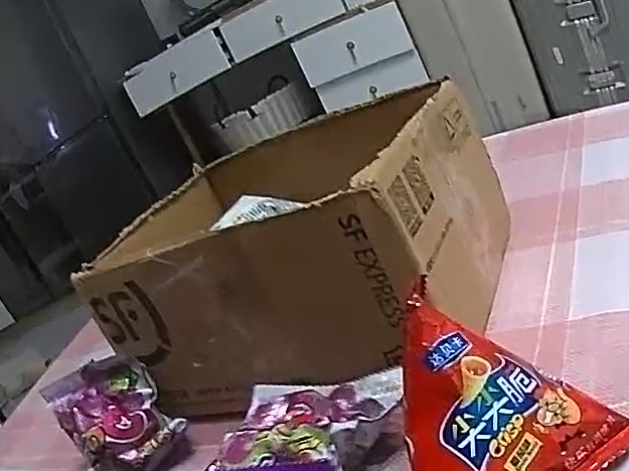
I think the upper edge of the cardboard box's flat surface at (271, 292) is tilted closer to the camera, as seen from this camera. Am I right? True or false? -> true
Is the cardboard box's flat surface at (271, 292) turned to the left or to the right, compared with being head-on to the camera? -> to the left
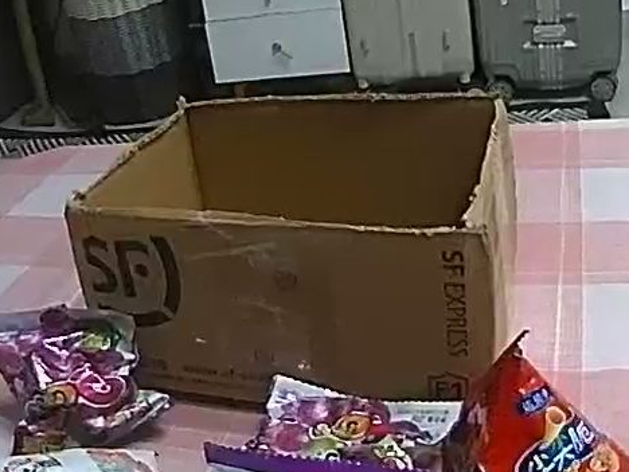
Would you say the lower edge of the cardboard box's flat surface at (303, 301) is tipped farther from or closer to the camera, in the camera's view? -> farther from the camera
